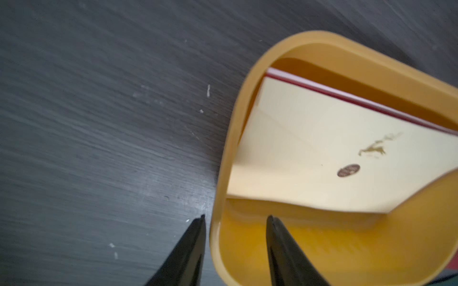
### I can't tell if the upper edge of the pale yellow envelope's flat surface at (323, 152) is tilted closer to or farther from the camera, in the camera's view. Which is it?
closer

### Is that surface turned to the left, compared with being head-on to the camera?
no

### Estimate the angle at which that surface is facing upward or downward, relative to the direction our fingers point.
down by 1°

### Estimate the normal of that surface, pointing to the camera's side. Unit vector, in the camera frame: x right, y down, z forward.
x=0.13, y=0.49, z=-0.86

